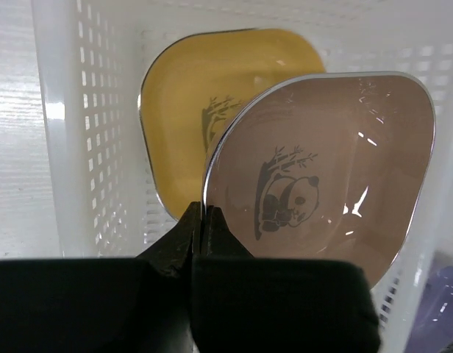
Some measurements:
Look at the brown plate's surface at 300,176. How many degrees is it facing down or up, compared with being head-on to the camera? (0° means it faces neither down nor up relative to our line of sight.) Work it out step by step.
Normal (right, down, forward): [0.29, 0.30, -0.91]
Result: down by 20 degrees

